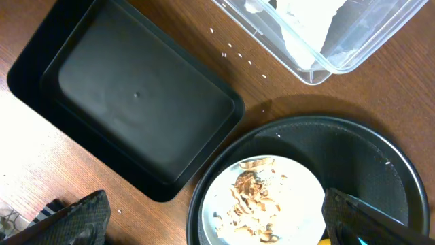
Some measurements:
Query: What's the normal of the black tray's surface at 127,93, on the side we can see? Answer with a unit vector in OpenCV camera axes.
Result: (0.00, 0.13, -0.99)
